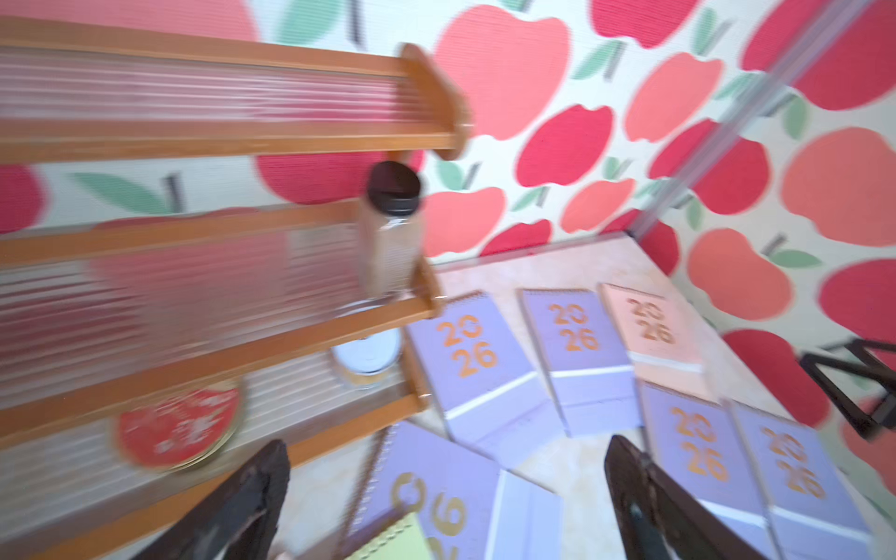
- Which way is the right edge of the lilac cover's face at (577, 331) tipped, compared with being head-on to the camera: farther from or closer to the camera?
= Farther.
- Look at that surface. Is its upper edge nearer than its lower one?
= No.
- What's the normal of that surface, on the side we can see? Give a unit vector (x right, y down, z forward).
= x=0.27, y=-0.61, z=-0.75
